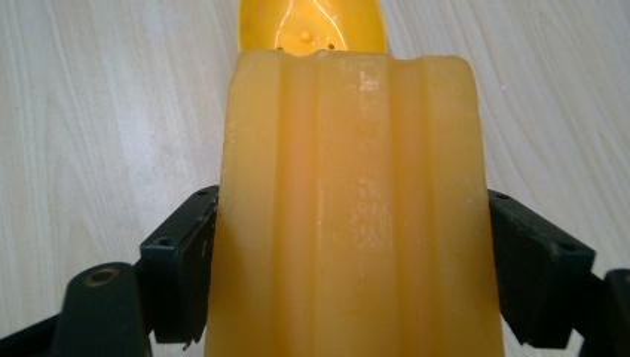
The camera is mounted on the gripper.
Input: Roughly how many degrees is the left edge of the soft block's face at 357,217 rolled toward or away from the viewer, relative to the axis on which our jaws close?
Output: 0 degrees.
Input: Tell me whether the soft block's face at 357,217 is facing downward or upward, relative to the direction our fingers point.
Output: Upward.
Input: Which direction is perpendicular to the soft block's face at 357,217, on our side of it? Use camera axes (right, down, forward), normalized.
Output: (0.01, -0.19, -0.98)
